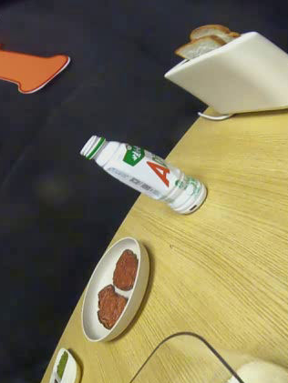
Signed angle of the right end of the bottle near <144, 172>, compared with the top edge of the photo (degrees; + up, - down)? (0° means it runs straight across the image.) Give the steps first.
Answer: Ends: right <200, 205>; left <85, 143>
Result: -28
